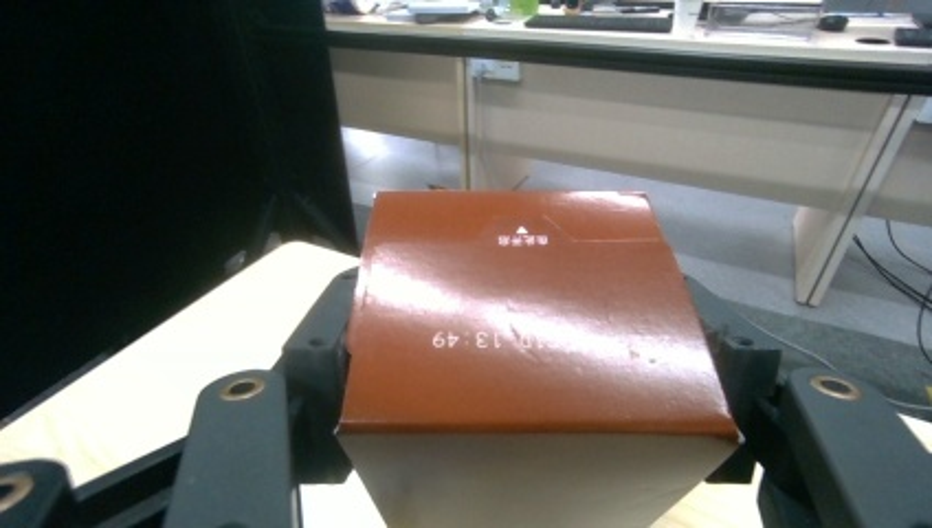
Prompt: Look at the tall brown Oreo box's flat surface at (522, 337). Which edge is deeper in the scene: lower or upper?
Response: upper

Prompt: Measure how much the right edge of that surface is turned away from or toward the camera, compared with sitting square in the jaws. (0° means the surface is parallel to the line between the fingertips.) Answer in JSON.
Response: {"direction": "toward", "degrees": 1}

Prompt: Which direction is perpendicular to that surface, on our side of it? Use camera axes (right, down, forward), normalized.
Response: [-0.02, -0.67, -0.74]

